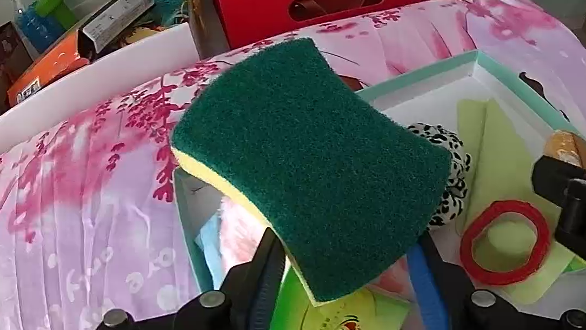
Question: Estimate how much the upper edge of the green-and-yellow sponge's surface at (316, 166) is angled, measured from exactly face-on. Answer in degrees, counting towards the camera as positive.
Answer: -21

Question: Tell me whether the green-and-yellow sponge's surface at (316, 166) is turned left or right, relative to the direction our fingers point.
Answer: Right.

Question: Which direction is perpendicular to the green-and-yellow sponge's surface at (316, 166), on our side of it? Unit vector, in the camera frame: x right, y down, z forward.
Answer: [0.02, -0.36, -0.93]

